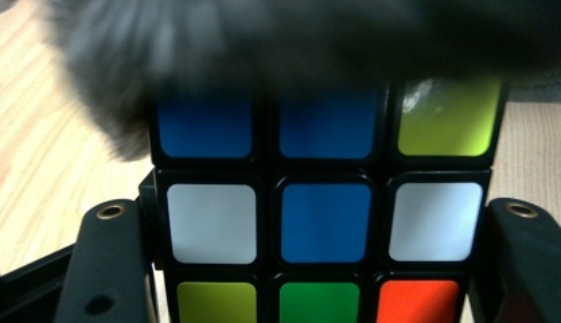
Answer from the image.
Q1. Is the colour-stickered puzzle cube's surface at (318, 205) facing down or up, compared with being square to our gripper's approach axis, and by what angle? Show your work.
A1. Normal (right, down, forward): (-0.02, 0.18, -0.98)
Fingers: (-0.02, -0.30, 0.95)
Result: 7 degrees up.

